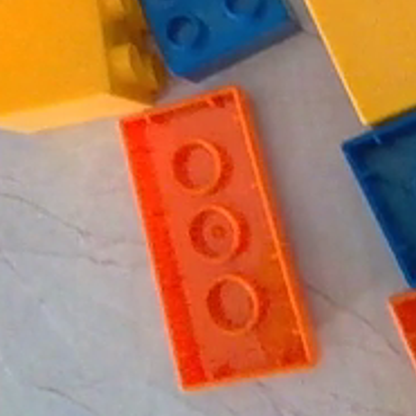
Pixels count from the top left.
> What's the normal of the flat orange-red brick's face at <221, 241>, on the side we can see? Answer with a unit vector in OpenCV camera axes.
x=-0.29, y=-0.04, z=-0.96
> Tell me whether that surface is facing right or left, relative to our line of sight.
left
